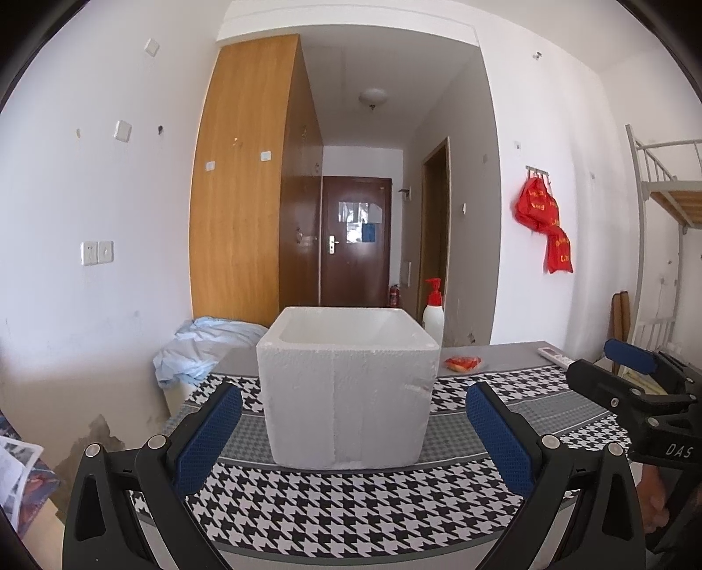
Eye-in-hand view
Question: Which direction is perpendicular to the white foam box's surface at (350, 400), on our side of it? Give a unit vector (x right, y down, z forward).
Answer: (0.06, 0.14, -0.99)

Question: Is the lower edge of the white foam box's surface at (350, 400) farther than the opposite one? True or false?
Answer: True.

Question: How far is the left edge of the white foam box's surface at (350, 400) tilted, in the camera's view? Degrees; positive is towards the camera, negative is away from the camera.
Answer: 4

